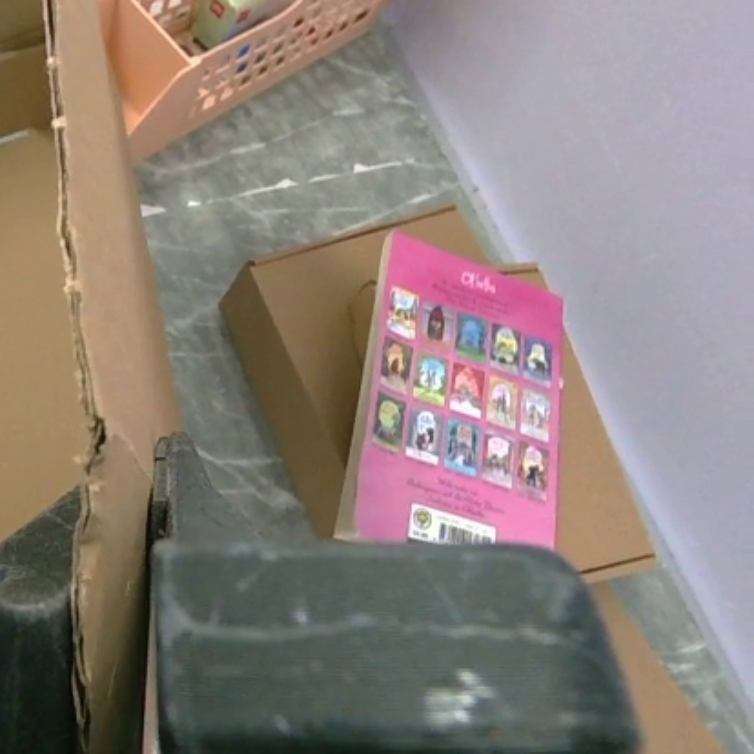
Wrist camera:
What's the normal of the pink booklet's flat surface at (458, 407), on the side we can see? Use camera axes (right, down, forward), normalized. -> x=0.47, y=-0.33, z=-0.82
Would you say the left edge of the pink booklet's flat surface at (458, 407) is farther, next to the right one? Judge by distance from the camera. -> No.
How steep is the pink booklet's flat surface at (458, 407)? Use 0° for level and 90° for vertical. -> 0 degrees.
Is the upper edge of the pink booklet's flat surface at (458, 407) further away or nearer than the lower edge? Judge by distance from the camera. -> Further away.
